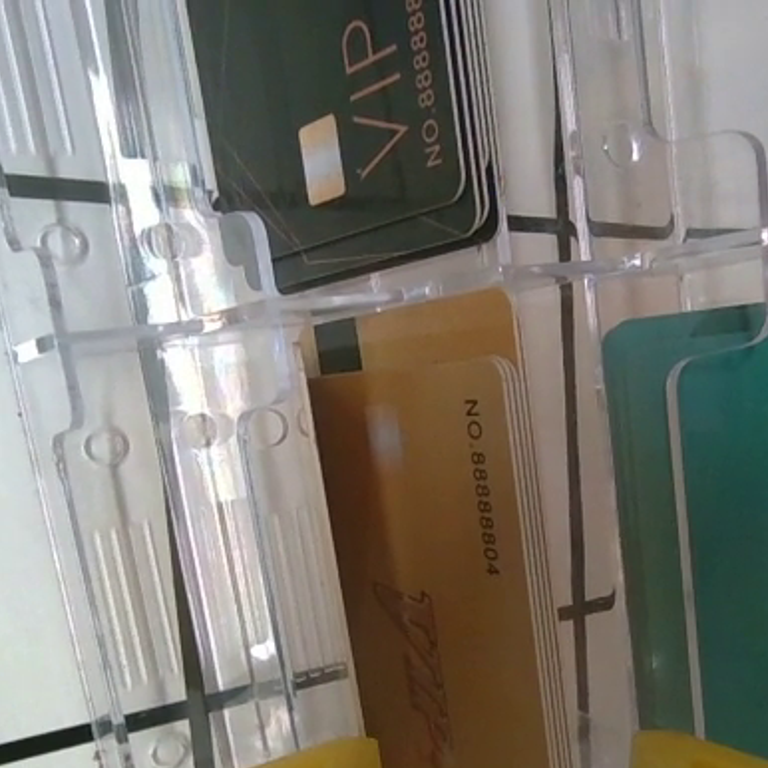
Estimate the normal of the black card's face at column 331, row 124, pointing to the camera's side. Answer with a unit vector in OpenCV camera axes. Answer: x=-0.70, y=0.17, z=-0.70
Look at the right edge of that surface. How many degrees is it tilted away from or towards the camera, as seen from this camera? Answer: 48° towards
